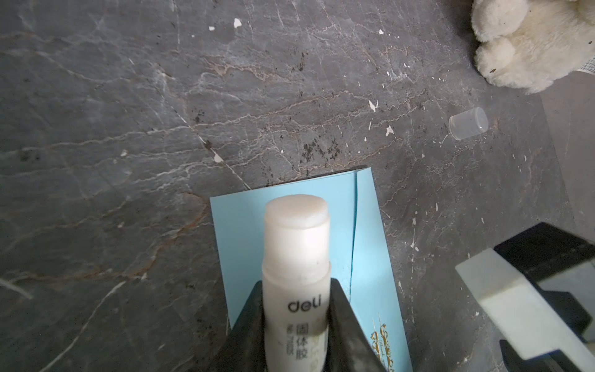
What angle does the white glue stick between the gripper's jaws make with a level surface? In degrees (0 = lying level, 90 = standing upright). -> 16°
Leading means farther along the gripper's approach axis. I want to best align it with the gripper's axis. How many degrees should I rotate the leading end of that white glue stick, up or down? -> turn it 70° down
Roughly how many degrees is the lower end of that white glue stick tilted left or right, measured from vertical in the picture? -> 1° right
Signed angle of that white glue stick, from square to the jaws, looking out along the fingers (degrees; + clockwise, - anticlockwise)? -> -1
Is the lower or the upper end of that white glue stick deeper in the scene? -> the lower end
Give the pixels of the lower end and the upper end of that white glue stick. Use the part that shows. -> (299, 371) and (296, 195)
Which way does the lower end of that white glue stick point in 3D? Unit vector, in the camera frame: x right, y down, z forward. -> [0.02, 0.99, 0.16]
